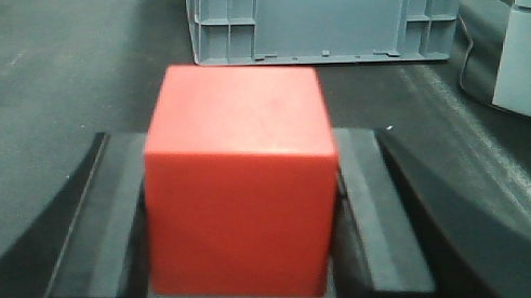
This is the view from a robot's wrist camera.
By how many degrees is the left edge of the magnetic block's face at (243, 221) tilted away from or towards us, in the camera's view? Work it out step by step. Normal (right, down, forward): [0.05, 0.61, -0.79]
Result: Towards by 2°.
